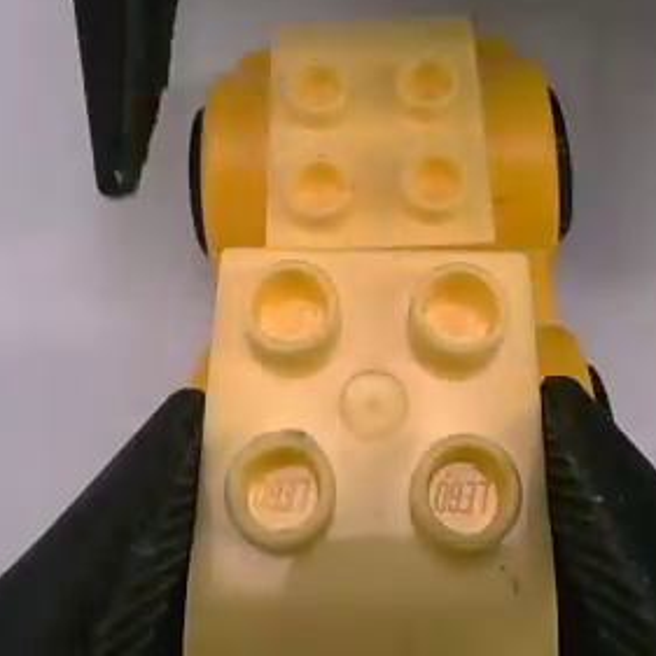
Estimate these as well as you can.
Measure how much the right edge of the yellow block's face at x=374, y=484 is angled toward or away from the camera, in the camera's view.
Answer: 1 deg toward the camera
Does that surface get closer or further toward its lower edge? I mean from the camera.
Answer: closer
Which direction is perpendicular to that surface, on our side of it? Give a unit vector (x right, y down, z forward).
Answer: [-0.07, -0.30, -0.95]
